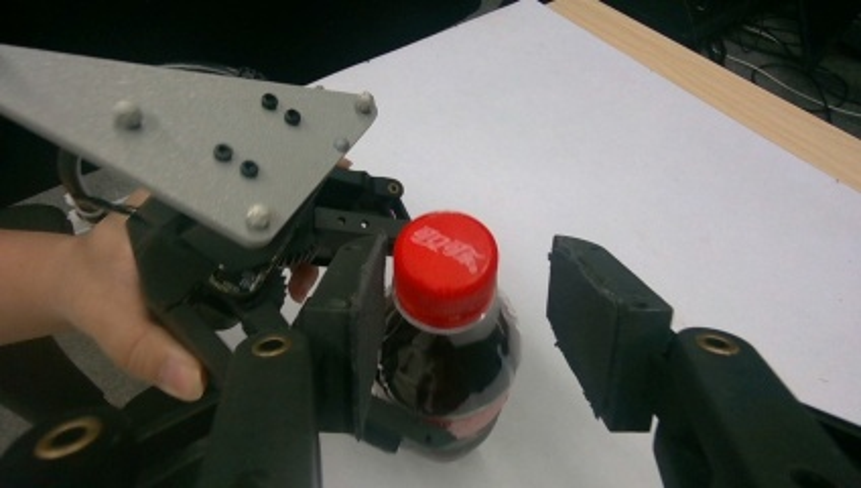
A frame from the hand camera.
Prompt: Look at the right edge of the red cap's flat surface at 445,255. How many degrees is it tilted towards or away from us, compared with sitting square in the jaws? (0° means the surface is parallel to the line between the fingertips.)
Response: away by 2°

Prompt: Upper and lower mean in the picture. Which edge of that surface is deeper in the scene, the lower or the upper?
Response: upper

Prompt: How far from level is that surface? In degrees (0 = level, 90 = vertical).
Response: 4°

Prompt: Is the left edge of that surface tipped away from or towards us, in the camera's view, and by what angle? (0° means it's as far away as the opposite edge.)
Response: towards by 4°

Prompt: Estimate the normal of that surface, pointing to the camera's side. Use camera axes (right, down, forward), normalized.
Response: [0.04, -0.57, -0.82]

